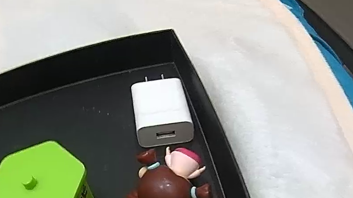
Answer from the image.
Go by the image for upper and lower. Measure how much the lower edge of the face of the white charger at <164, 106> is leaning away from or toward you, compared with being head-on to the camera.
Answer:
toward by 45 deg
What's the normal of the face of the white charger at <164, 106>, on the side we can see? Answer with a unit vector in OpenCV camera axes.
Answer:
x=-0.05, y=-0.73, z=-0.68
